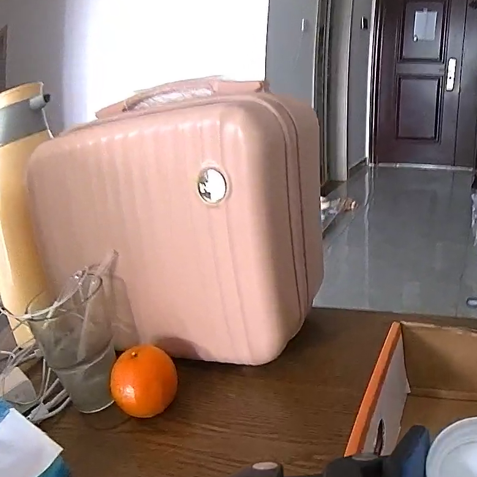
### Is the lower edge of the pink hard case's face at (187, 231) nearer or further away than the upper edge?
Further away

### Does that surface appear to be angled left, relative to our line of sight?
Yes

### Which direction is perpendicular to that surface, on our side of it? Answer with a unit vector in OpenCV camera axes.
x=-0.41, y=0.37, z=-0.83

